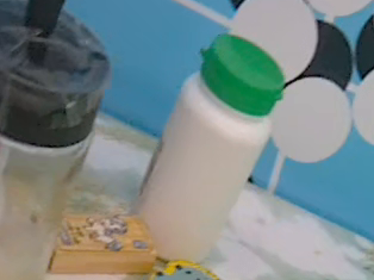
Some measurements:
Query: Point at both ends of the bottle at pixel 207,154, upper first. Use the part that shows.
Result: 253,42 and 164,258
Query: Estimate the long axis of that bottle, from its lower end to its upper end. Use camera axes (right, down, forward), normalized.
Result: x=0.37, y=-0.82, z=-0.43
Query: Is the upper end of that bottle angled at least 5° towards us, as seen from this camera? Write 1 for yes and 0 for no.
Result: 1
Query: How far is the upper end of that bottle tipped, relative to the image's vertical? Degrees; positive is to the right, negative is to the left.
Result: 22
